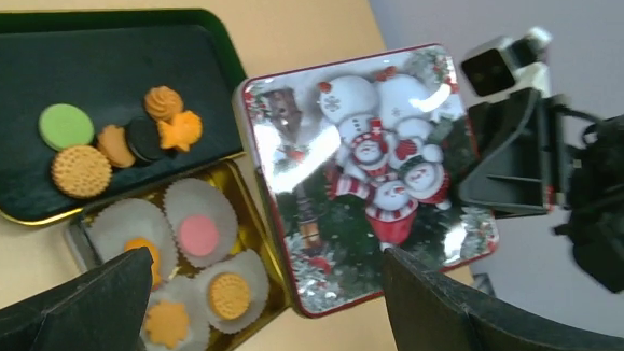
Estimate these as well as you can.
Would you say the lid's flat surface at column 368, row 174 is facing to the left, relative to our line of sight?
no

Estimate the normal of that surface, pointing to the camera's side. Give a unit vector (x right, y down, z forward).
[0.33, -0.11, -0.94]

